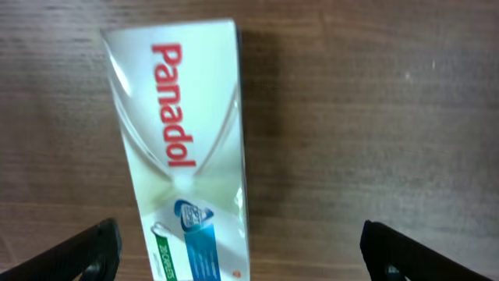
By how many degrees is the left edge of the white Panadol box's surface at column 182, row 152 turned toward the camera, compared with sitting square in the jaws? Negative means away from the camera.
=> -3
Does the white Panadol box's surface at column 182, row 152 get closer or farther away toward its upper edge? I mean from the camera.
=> closer
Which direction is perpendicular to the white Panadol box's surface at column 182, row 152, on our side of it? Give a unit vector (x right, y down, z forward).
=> x=-0.05, y=0.32, z=-0.95
